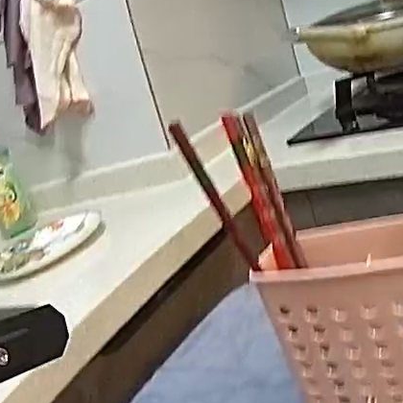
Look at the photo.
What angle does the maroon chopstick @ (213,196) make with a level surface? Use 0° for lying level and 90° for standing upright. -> 80 degrees.
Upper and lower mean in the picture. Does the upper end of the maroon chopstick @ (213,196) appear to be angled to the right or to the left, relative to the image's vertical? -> Left.
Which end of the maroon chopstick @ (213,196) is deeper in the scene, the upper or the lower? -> Lower.
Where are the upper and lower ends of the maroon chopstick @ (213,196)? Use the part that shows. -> (172,122) and (255,270)
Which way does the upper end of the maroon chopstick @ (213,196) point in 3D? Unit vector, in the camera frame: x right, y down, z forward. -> (-0.50, -0.85, -0.19)
